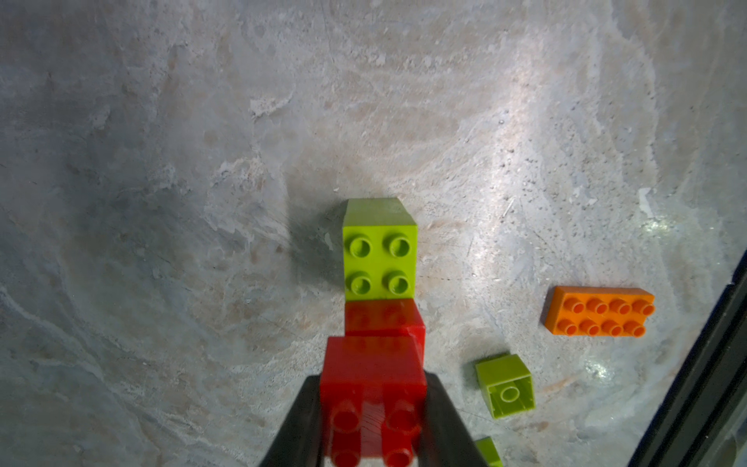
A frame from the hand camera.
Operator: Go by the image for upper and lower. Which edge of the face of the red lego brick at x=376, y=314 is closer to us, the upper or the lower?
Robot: the lower edge
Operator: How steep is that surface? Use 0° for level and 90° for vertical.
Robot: 89 deg
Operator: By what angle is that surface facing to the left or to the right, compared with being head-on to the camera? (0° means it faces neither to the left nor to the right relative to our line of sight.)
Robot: to the right by 1 deg
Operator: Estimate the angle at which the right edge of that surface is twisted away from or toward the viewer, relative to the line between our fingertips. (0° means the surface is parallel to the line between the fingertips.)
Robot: 0 deg
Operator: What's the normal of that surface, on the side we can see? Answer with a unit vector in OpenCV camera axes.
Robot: [0.00, -0.94, -0.34]
